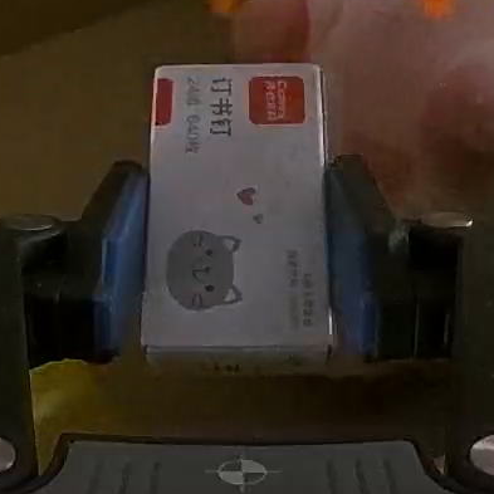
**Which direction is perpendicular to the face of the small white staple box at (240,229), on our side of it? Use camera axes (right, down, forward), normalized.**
x=-0.01, y=-0.43, z=-0.90

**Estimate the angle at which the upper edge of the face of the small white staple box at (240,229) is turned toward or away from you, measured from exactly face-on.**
Away by 26 degrees

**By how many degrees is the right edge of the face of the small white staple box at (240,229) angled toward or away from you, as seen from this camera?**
Toward by 1 degree

